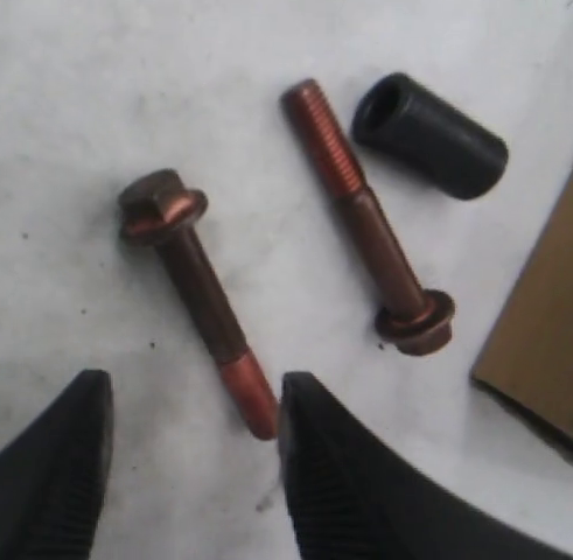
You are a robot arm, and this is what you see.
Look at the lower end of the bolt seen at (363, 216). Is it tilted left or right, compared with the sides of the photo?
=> right
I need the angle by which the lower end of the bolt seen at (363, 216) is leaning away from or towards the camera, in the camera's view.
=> away by 27 degrees
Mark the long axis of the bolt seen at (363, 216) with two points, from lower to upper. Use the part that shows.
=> (433, 352) and (297, 85)
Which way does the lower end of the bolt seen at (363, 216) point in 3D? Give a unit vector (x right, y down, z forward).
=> (0.45, 0.77, 0.45)
